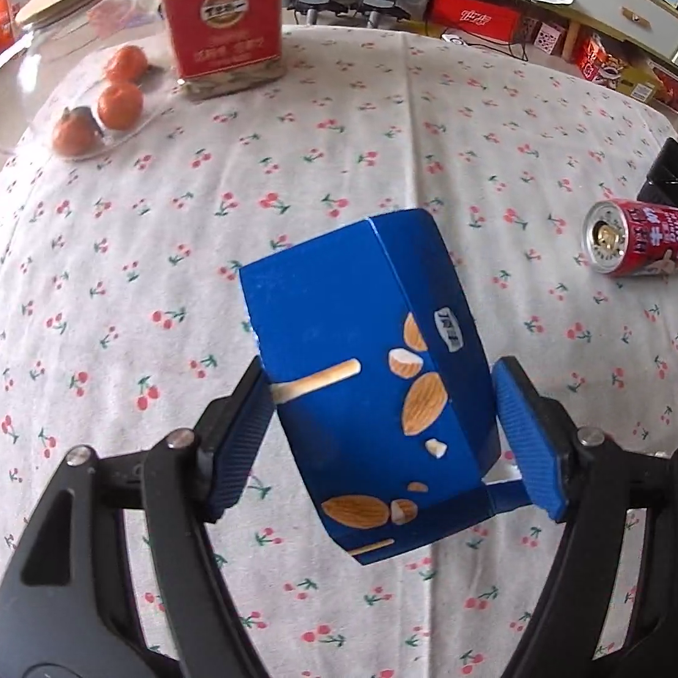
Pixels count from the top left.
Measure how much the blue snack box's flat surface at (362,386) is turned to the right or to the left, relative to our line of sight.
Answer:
left by 8°
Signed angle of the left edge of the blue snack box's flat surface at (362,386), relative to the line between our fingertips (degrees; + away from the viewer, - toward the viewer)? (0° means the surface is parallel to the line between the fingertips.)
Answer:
5
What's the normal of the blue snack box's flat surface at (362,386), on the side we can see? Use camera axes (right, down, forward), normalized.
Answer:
x=-0.19, y=-0.06, z=-0.98
